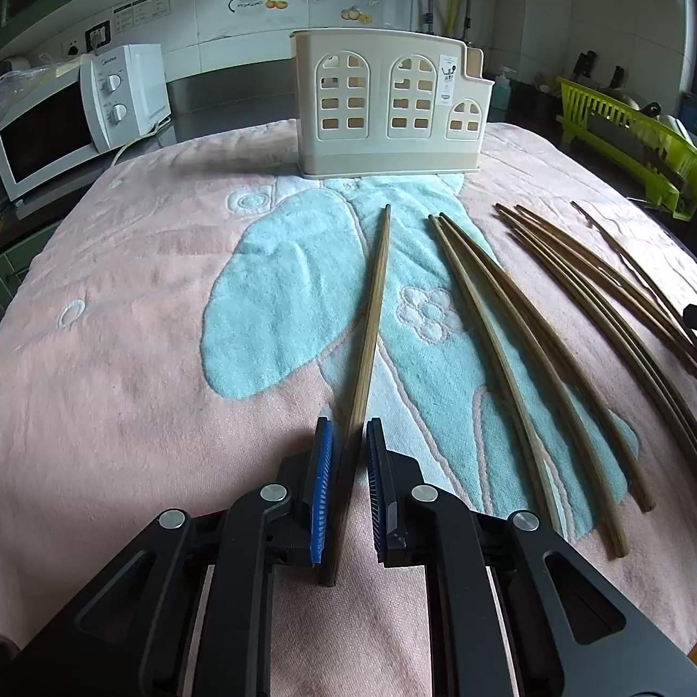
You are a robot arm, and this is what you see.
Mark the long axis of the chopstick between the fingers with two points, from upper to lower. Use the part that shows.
column 389, row 204 and column 325, row 586
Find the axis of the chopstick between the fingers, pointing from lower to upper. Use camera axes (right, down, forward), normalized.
[0.16, -0.79, 0.59]
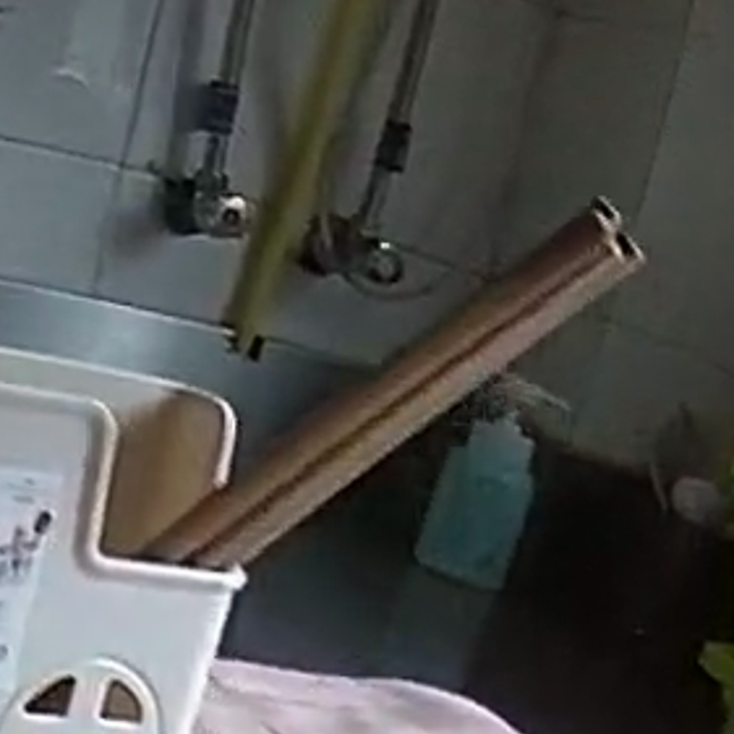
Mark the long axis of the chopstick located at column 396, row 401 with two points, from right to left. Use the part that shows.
column 630, row 230 and column 164, row 581
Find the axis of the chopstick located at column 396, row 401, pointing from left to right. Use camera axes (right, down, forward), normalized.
[0.76, -0.62, -0.18]
